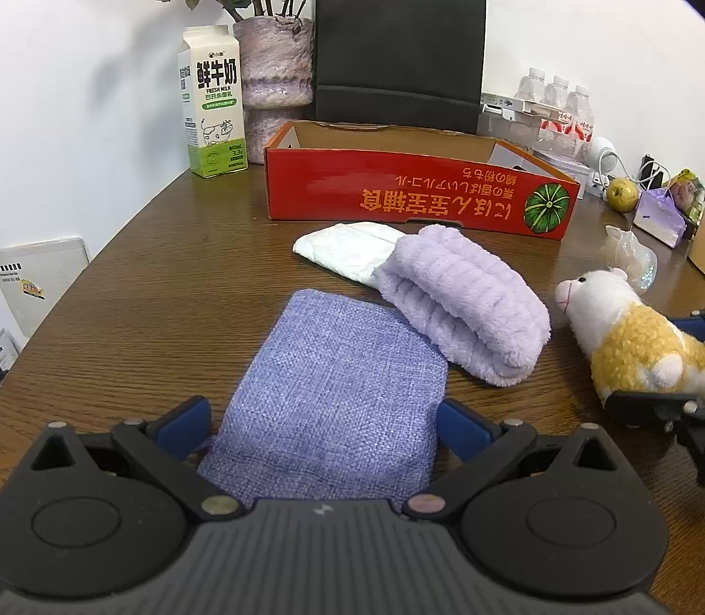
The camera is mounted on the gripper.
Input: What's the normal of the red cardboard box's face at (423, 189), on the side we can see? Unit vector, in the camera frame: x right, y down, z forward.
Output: [0.05, 0.64, -0.76]
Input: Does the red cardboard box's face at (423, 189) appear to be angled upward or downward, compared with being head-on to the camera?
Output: Downward.
